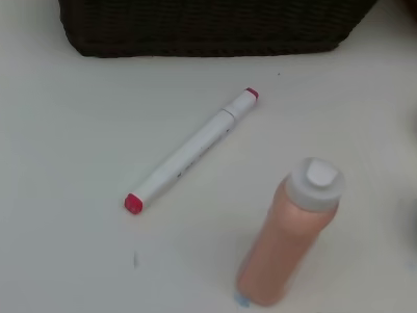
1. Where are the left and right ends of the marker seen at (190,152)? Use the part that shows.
(128,210) and (256,91)
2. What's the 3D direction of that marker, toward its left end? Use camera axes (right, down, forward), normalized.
(-0.60, 0.58, -0.55)
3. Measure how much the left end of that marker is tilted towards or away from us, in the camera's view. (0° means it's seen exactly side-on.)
33 deg towards
